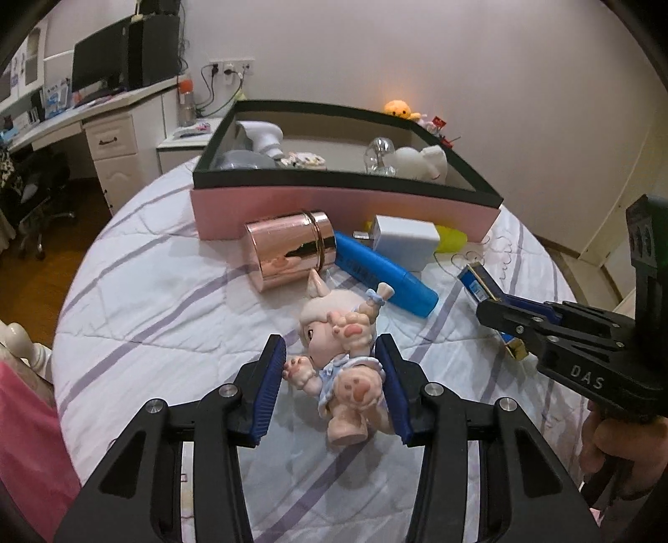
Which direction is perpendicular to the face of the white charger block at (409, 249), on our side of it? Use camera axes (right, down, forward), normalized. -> [0.10, 0.69, -0.72]
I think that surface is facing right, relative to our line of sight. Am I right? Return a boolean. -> true
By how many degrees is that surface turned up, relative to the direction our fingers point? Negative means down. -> -29
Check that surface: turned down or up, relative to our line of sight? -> down
